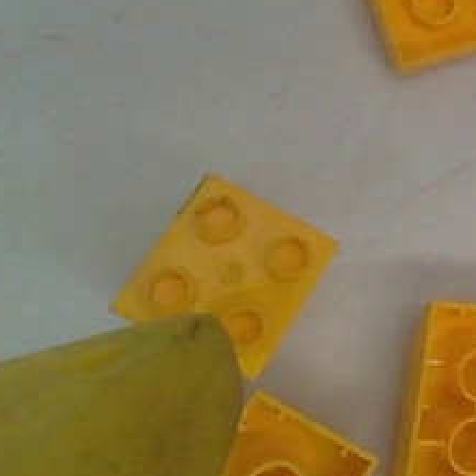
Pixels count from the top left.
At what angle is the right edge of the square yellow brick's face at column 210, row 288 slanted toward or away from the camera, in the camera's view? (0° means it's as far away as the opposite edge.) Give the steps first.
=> Normal (right, down, forward): (-0.02, -0.08, -1.00)
Result: Toward by 2 deg
